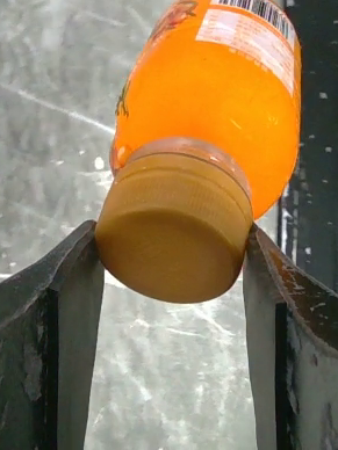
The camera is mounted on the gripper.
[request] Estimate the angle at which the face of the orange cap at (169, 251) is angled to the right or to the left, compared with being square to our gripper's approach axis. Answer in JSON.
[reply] {"direction": "left", "degrees": 9}
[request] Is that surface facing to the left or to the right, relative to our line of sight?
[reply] left
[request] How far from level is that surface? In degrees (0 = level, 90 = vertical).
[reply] 44°
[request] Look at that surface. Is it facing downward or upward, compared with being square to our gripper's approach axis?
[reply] up
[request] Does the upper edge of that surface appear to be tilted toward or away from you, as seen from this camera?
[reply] toward
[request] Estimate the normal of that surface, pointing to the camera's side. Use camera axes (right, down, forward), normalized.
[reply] (-0.20, 0.70, -0.69)
